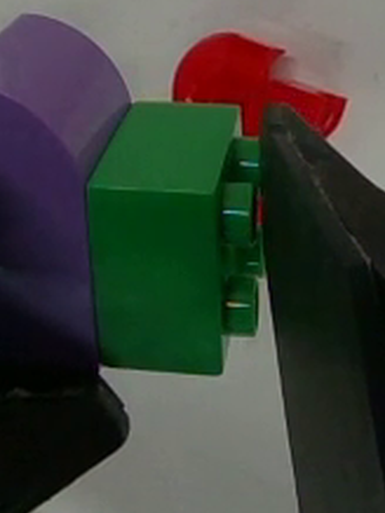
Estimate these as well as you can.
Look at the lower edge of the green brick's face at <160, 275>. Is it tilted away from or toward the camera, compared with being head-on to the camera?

Away.

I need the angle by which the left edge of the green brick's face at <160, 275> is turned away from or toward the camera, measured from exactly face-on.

Away by 14°.

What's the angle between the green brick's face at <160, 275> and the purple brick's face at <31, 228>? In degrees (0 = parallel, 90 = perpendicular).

0°.

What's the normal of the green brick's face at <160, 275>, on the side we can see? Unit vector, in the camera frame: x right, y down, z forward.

(-0.18, 0.49, -0.85)

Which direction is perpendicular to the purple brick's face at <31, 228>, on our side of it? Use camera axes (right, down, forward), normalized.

(-0.18, 0.50, -0.85)

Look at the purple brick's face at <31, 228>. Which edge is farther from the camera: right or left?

Left.

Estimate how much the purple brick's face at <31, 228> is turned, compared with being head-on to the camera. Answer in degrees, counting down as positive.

30

